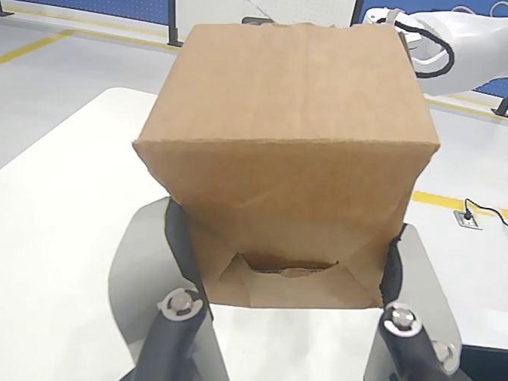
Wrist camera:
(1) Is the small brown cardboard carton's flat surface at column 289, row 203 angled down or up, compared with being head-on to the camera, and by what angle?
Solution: down by 47 degrees
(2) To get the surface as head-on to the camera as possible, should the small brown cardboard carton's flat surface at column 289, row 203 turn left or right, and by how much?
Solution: turn it right by 4 degrees
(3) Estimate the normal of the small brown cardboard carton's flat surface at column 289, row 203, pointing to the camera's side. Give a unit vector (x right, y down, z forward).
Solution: (-0.12, 0.71, -0.70)
